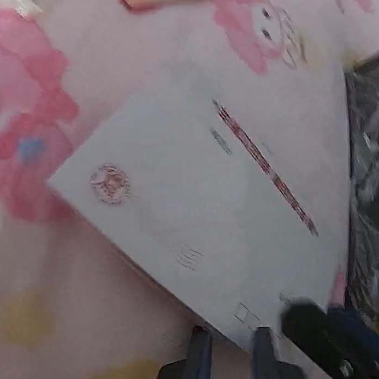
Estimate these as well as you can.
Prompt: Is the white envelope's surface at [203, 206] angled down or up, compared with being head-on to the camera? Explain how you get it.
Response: Normal (right, down, forward): [0.55, -0.25, -0.79]
Result: up

